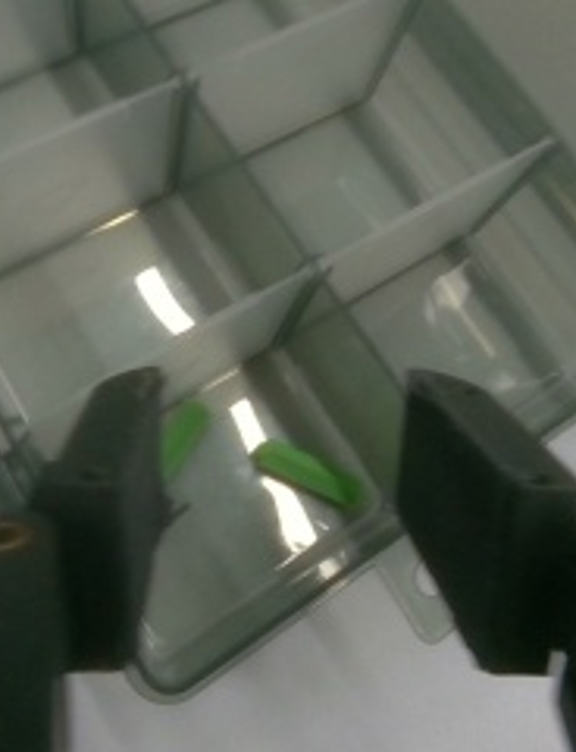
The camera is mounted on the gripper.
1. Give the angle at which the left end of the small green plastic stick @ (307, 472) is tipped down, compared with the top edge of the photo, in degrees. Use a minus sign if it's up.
-25
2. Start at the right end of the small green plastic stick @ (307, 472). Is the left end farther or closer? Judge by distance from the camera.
closer
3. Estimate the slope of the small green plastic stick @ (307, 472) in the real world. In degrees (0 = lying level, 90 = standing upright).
0 degrees
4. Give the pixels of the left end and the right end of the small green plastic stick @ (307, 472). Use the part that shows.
(254, 447) and (361, 497)
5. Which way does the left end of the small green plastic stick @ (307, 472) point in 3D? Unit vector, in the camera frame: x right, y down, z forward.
x=-0.90, y=-0.43, z=-0.09
